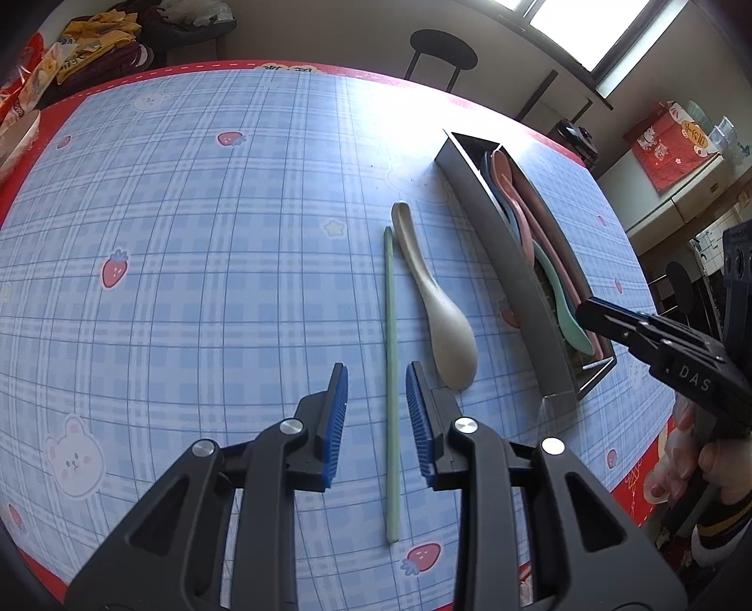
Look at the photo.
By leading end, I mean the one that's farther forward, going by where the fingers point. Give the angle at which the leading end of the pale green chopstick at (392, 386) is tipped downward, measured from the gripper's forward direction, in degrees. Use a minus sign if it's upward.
-52
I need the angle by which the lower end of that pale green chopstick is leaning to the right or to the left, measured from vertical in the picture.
to the right by 1 degree
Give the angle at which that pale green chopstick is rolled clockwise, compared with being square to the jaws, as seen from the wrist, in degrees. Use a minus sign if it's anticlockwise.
0
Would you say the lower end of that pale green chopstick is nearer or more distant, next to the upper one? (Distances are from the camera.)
nearer
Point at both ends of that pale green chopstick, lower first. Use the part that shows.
(393, 543) and (388, 225)
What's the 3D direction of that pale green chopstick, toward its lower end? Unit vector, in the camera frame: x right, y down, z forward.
x=0.01, y=0.92, z=-0.38
